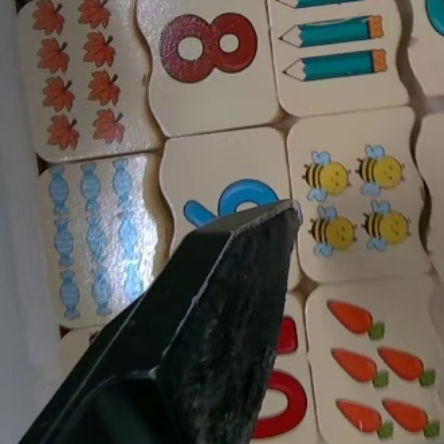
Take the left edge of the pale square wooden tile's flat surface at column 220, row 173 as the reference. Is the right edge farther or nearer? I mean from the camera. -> Nearer
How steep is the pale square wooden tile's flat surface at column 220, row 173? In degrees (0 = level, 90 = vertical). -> 2°
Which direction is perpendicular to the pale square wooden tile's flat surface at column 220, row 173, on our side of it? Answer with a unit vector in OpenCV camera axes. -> x=-0.42, y=0.10, z=-0.90
